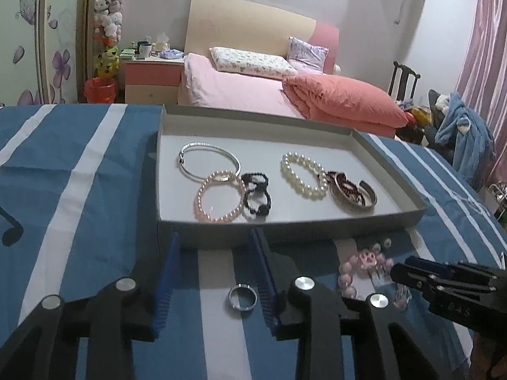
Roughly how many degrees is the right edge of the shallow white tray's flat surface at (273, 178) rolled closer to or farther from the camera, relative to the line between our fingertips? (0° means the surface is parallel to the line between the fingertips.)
Farther from the camera by 9°
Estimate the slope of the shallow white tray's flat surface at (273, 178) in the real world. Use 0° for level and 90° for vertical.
0°
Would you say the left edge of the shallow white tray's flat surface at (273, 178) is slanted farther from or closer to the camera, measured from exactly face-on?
Closer to the camera
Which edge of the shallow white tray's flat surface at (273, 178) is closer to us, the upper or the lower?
The lower edge
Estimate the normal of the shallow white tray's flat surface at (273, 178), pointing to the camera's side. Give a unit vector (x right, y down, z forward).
(0.25, -0.74, -0.62)
